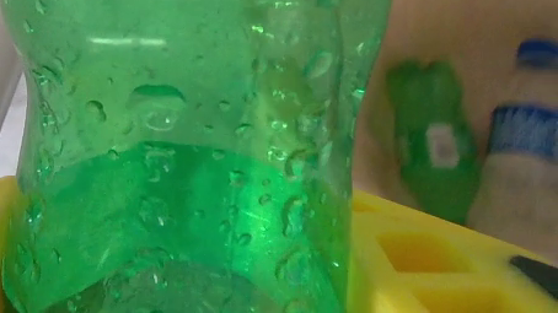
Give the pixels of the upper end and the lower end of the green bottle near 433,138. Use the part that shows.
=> 418,59 and 449,223
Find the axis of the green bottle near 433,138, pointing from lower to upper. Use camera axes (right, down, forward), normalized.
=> x=-0.01, y=-0.97, z=0.22
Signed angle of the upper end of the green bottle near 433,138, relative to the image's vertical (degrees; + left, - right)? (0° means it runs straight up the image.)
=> 11
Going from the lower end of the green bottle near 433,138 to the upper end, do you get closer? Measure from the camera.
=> no
